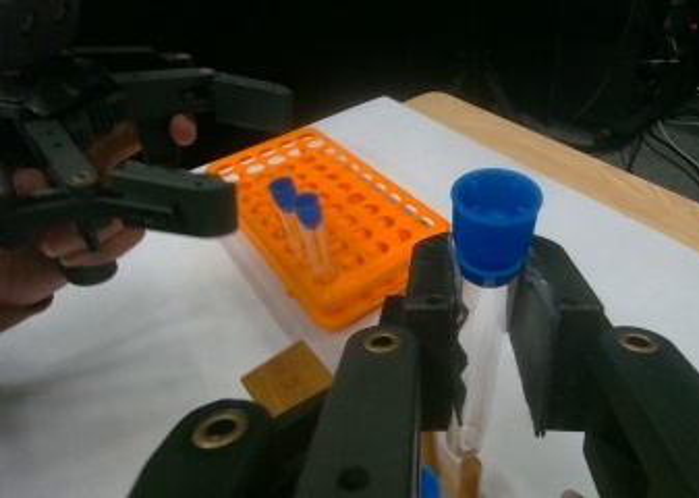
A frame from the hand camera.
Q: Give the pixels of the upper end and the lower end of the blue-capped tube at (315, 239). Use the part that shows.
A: (304, 193) and (325, 283)
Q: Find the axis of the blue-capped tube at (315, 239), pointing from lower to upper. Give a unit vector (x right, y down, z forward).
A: (-0.10, -0.67, -0.73)
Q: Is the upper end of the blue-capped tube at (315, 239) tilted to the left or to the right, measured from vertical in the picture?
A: left
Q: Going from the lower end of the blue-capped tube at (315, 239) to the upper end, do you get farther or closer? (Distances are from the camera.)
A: closer
